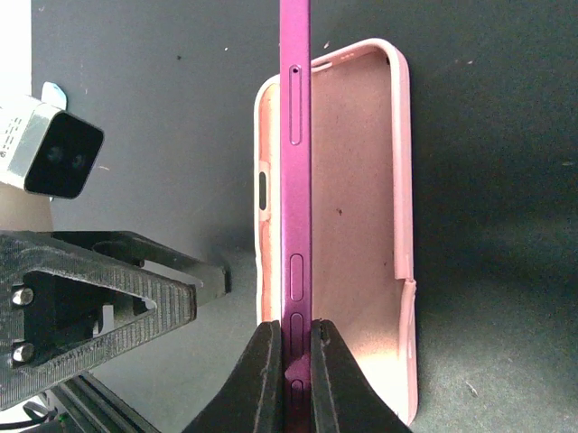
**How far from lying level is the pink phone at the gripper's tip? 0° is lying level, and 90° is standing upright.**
0 deg

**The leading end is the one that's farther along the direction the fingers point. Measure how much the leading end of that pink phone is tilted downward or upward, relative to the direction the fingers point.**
up by 63 deg

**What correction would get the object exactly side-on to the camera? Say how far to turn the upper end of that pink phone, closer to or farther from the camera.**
turn it closer to the camera by 2 deg

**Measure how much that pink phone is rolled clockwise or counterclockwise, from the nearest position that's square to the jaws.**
0 deg

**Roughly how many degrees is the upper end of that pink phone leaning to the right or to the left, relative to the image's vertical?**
0 deg

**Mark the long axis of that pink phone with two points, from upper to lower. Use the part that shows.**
<294, 0> and <296, 431>

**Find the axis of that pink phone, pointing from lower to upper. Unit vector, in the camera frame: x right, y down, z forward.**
x=0.00, y=-1.00, z=0.02

